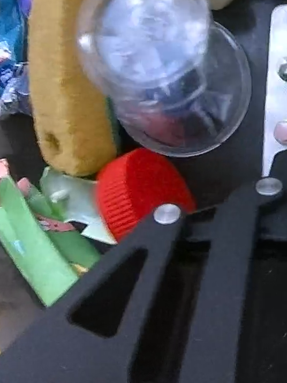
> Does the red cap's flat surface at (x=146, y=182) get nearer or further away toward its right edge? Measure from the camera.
Further away
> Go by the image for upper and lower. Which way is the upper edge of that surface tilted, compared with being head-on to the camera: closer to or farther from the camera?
Farther
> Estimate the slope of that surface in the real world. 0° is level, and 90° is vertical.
85 degrees
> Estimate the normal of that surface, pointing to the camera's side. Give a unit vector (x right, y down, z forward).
(0.64, -0.37, -0.67)
